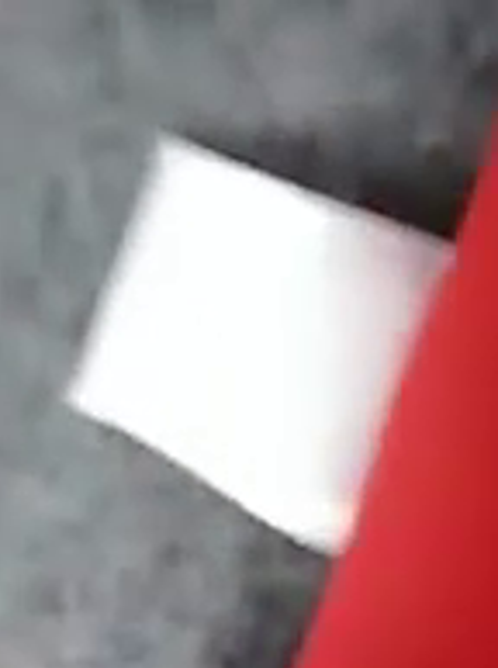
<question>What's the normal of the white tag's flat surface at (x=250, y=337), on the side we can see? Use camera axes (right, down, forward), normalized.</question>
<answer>x=0.27, y=0.40, z=-0.87</answer>
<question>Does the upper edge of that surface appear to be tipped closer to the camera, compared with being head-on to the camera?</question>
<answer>Yes.</answer>
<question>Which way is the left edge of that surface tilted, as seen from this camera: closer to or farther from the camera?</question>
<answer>Closer to the camera.</answer>
